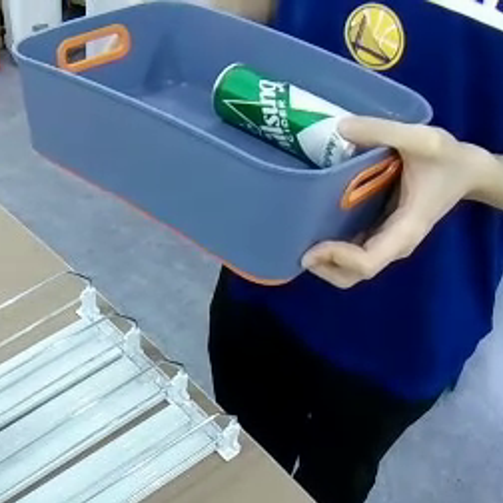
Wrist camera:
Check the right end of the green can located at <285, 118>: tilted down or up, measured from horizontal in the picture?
Down

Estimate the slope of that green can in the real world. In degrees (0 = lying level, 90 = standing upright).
7 degrees

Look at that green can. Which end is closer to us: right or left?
Right

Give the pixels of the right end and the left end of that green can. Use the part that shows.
<354, 156> and <215, 83>

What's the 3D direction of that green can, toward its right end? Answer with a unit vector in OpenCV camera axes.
[0.65, 0.48, -0.59]

